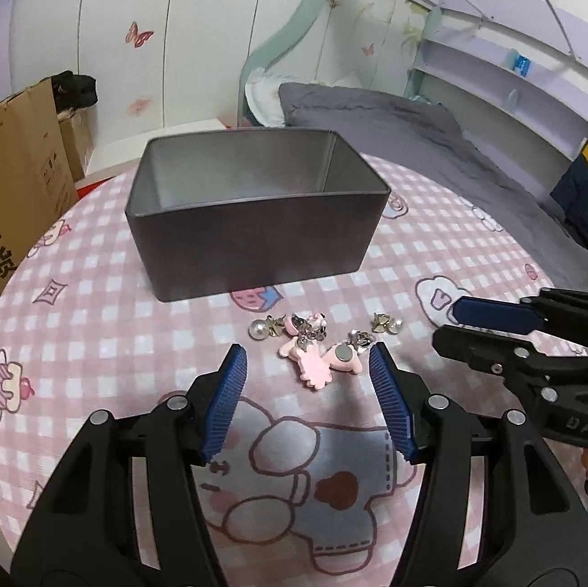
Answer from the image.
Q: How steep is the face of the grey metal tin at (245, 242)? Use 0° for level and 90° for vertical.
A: 90 degrees
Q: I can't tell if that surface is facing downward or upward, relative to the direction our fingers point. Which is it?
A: downward
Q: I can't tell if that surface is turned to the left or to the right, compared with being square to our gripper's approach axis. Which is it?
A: to the right
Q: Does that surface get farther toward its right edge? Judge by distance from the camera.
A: yes
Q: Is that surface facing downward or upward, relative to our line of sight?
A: downward
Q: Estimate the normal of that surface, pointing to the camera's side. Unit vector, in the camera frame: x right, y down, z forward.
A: (0.29, 0.79, -0.54)
